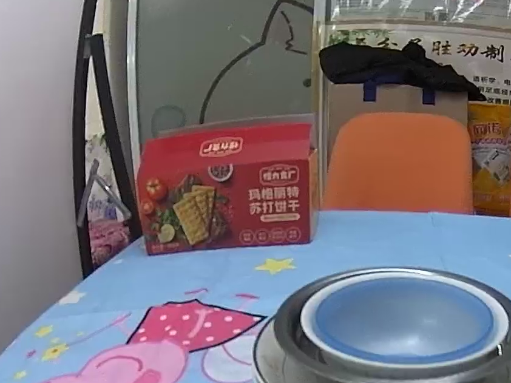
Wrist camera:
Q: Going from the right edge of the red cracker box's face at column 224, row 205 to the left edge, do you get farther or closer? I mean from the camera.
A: Farther.
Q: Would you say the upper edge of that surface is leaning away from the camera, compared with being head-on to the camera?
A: No.
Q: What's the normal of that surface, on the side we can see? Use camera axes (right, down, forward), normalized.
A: x=-0.20, y=0.19, z=-0.96
